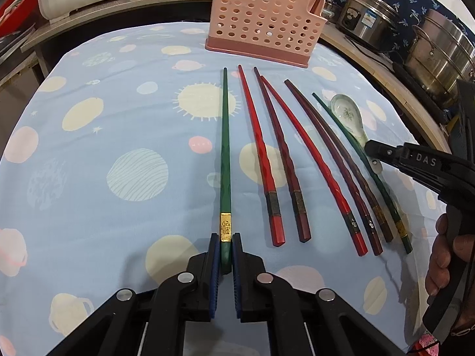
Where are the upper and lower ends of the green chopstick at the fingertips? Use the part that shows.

(225, 67) and (225, 274)

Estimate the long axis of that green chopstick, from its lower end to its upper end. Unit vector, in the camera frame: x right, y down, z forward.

[-0.03, -0.84, 0.53]

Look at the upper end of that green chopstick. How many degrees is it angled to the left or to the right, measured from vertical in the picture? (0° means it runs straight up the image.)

0 degrees

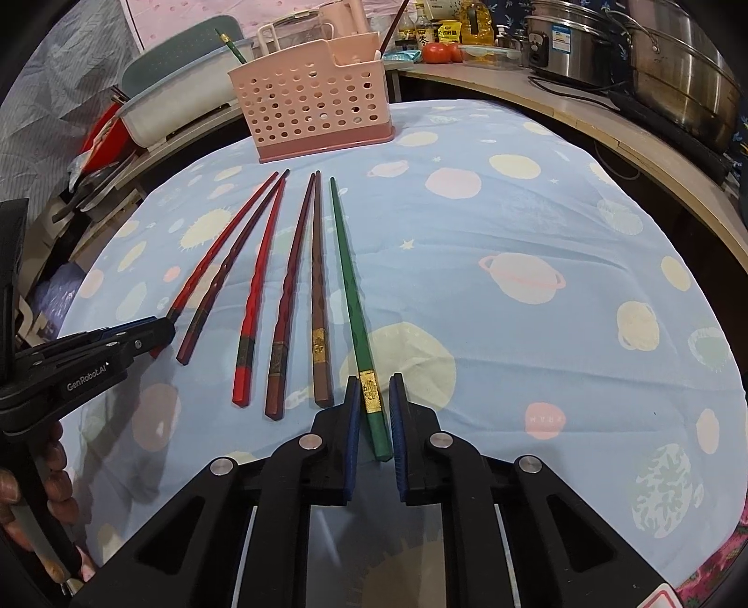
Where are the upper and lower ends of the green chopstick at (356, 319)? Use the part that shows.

(332, 177) and (385, 461)

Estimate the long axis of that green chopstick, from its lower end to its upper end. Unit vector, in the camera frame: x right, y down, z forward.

[-0.18, -0.74, 0.65]

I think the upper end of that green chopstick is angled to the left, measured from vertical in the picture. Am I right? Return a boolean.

True

